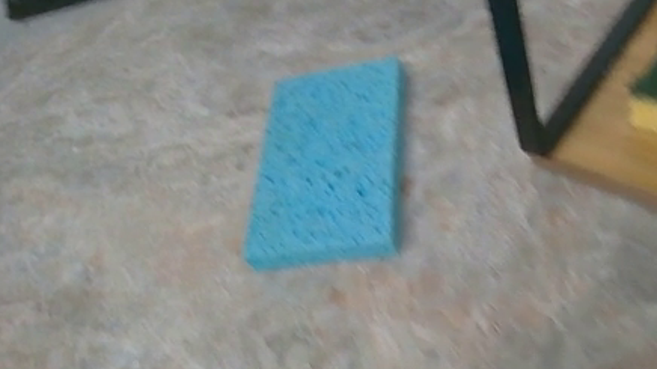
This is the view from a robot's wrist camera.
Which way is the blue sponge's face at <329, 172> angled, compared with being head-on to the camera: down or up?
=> up
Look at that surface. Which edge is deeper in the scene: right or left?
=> the left edge
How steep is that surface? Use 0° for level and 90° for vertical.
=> 0 degrees
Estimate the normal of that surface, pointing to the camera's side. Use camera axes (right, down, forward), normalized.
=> (-0.39, -0.59, -0.71)
